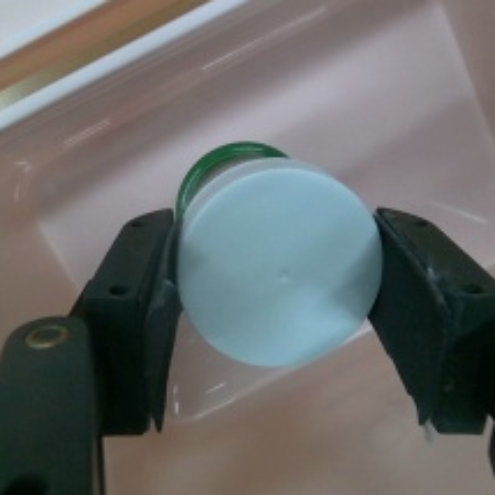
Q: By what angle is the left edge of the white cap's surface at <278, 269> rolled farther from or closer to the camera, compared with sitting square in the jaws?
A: Closer by 5 degrees
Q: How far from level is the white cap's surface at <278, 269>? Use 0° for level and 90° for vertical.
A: 3 degrees
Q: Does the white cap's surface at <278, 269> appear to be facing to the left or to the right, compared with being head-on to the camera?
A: Right
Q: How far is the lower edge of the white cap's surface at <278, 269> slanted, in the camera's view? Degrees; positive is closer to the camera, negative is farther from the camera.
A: -16
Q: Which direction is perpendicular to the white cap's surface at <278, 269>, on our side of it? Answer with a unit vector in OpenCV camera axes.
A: (0.13, 0.23, -0.96)
